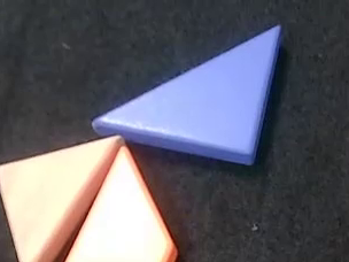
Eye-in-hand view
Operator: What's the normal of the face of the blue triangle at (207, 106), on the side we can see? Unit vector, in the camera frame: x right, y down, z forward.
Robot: x=-0.16, y=-0.55, z=-0.82
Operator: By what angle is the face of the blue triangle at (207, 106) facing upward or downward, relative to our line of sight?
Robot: 36 deg up
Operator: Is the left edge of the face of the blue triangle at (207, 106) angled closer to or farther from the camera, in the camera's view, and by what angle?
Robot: 7 deg farther
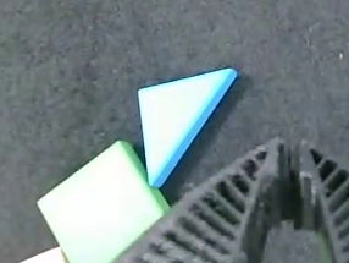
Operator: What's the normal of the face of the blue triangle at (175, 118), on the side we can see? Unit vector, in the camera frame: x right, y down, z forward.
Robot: x=-0.39, y=-0.12, z=-0.91
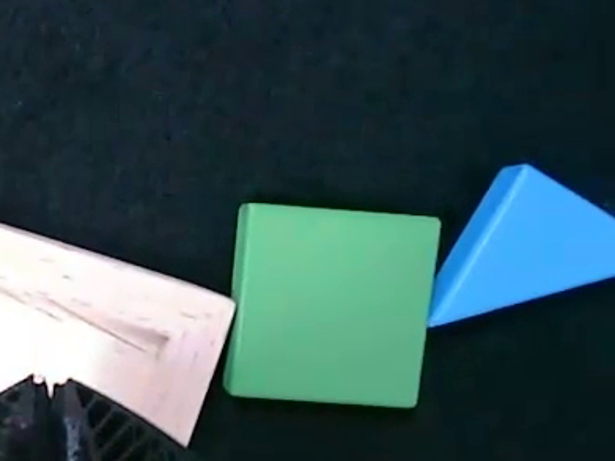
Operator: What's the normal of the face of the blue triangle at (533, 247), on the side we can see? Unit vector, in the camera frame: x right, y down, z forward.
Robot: x=0.30, y=0.02, z=-0.95
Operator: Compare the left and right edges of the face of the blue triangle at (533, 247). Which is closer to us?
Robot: Left
